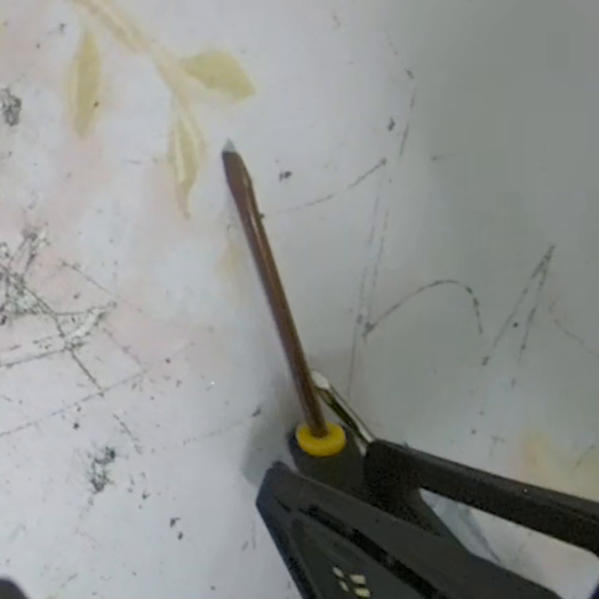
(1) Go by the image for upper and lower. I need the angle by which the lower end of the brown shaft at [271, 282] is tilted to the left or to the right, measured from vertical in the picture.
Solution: 18° right
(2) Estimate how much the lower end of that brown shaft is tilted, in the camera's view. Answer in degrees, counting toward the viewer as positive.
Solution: -37
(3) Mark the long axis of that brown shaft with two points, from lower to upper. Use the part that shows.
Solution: [318, 430] and [228, 146]
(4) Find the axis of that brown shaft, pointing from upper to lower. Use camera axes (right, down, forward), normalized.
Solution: (0.19, 0.77, 0.61)
